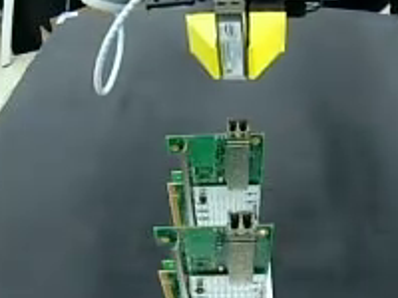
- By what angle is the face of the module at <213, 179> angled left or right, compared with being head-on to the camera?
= 6 degrees left
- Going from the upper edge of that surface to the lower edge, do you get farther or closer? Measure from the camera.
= farther
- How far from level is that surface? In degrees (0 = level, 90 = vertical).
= 87 degrees
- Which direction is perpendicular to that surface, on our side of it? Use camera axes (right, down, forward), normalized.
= (-0.10, 0.63, -0.77)
